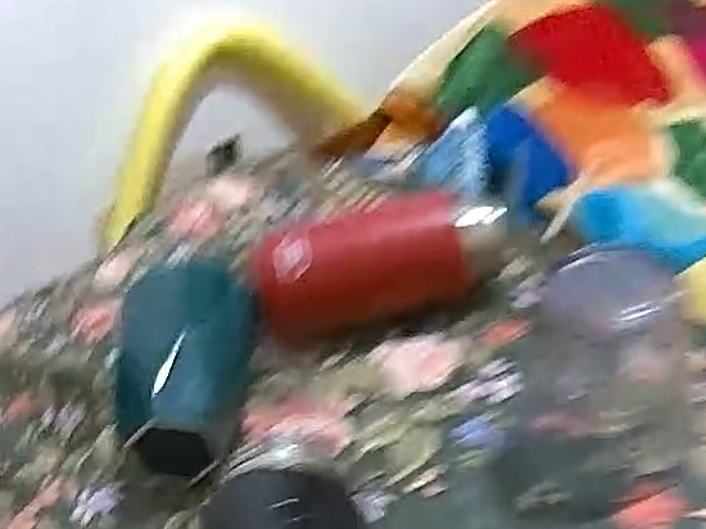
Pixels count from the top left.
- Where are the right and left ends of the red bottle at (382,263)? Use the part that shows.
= (509,233) and (256,299)
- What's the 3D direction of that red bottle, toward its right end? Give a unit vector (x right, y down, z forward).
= [0.97, -0.24, 0.02]
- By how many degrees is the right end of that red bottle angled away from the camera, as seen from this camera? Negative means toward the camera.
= 3
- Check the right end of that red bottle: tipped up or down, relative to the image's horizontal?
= up
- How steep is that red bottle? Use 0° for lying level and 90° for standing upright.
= 0 deg
